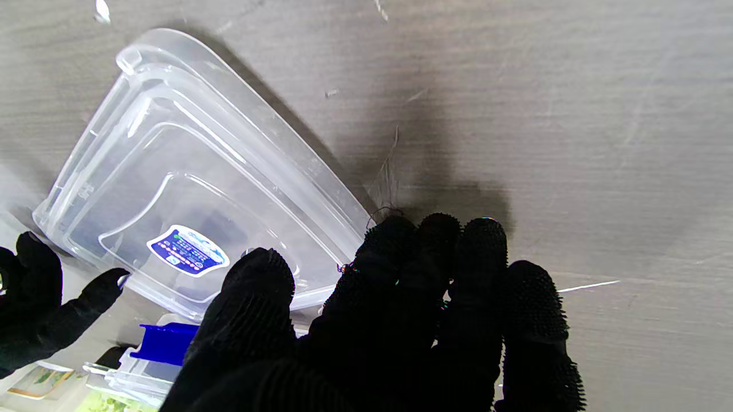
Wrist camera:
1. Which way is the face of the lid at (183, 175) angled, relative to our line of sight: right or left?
Left.
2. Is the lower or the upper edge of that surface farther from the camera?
The lower edge.
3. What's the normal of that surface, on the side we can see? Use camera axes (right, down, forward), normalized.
(-0.20, 0.68, -0.71)
